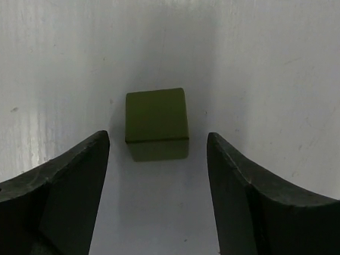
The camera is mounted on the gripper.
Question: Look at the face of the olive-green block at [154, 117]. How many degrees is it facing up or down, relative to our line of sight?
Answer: Up by 25°

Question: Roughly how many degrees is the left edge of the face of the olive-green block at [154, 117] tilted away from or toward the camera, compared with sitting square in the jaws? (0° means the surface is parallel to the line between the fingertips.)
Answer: Away by 3°

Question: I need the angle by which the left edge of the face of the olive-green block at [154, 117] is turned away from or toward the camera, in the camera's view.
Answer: Away by 6°

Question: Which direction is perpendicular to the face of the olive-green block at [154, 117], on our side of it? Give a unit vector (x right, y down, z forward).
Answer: [-0.04, -0.40, -0.92]

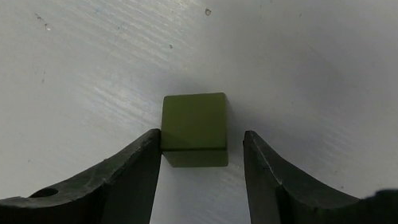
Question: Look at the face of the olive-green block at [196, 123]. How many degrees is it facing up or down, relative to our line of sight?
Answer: Up by 15°

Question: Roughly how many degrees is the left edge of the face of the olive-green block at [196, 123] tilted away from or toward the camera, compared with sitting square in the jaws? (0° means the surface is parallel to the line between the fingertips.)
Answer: Away by 5°

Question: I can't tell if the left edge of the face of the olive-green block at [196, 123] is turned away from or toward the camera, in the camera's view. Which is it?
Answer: Away

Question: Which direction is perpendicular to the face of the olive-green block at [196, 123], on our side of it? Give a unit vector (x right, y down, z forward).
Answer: [-0.14, -0.30, -0.95]

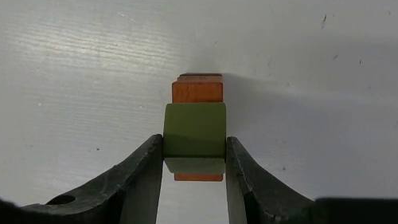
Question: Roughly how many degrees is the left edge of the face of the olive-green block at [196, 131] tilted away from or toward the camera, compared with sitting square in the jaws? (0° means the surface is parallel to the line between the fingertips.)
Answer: Toward by 2°

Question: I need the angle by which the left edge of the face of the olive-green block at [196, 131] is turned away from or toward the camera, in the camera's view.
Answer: 0°

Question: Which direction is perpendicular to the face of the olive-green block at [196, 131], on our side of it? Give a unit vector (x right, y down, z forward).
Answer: [0.00, -0.39, -0.92]

